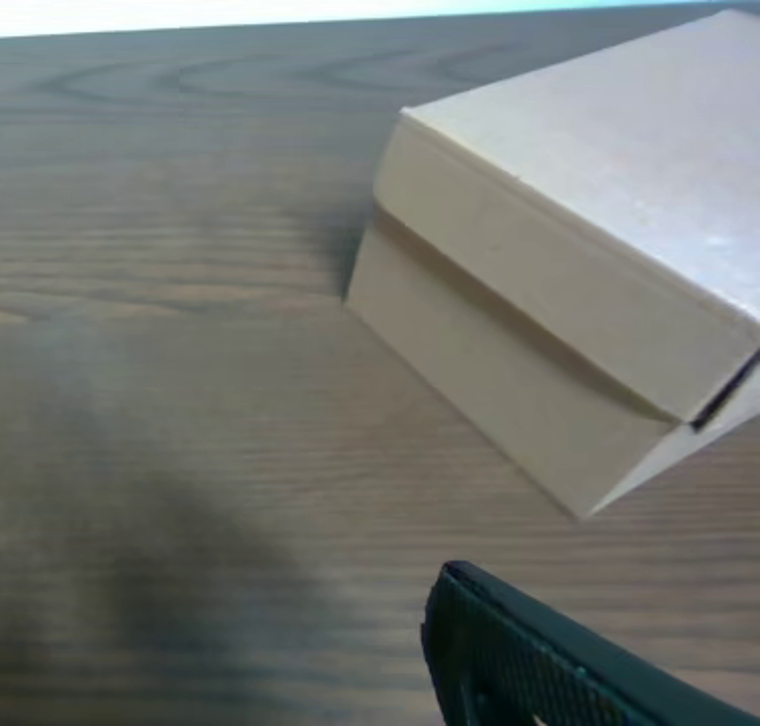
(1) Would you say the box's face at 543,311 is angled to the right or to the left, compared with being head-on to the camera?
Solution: left
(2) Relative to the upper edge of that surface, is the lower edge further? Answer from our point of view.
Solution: yes
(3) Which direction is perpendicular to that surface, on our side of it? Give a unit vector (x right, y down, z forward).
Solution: [-0.74, 0.40, -0.54]
